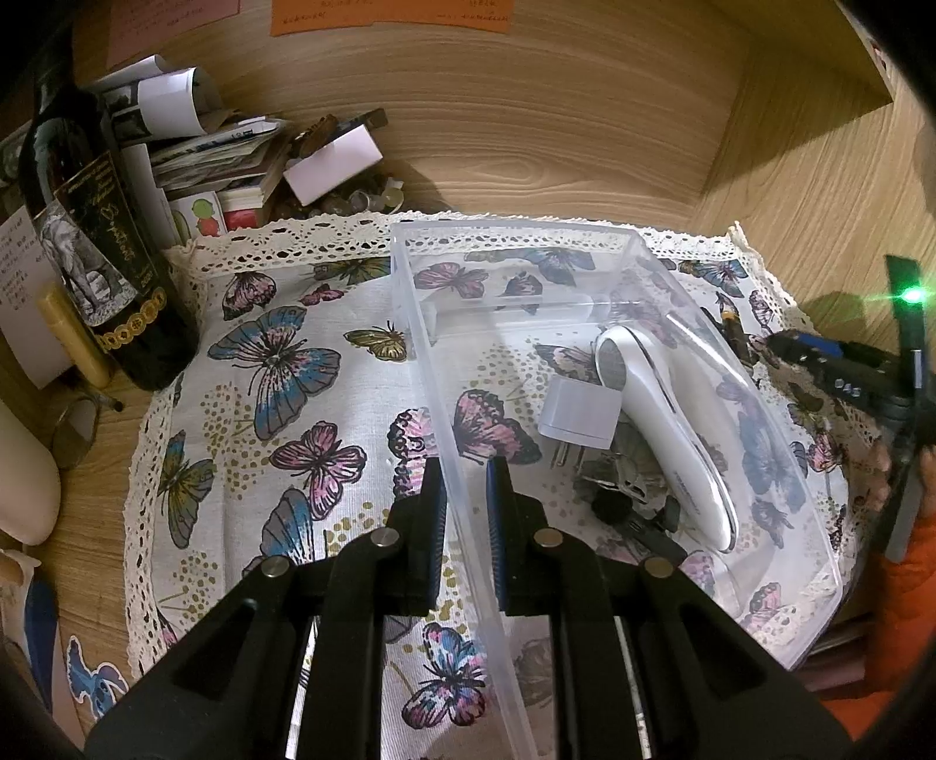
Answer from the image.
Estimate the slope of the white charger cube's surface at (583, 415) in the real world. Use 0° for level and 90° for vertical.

32 degrees

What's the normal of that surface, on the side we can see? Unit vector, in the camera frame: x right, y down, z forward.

x=-0.01, y=-0.08, z=-1.00

